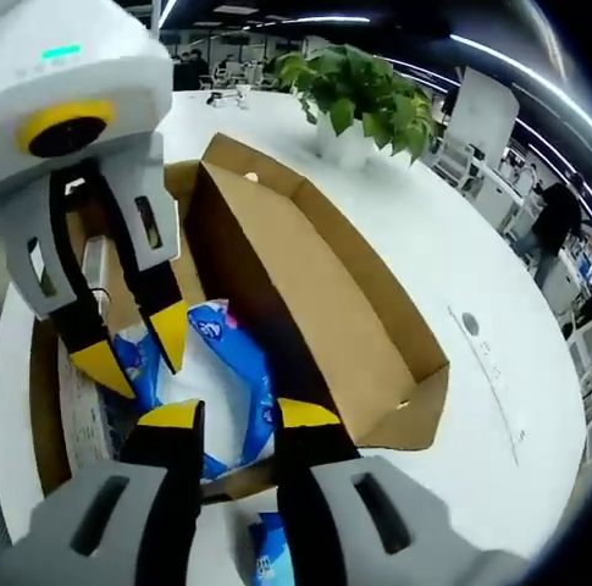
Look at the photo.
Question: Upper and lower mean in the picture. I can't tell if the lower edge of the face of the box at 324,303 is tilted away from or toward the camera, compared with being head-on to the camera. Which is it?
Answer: toward

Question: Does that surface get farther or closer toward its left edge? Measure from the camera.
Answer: closer

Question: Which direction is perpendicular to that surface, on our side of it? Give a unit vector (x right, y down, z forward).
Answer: [0.64, -0.64, -0.43]

